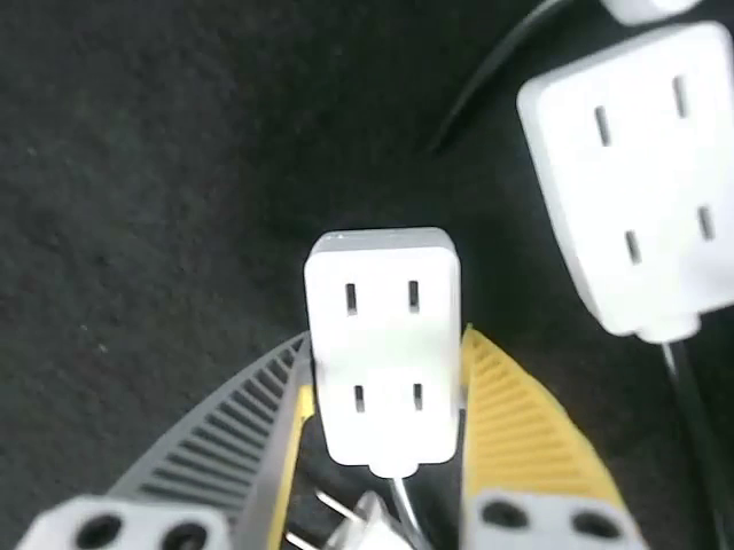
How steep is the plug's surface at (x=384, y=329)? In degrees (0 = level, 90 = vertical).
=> 1°
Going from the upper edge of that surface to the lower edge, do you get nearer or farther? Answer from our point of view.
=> farther
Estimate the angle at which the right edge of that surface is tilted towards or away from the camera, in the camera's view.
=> towards the camera by 5°
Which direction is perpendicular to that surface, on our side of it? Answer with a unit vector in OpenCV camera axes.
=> x=-0.11, y=0.33, z=-0.94
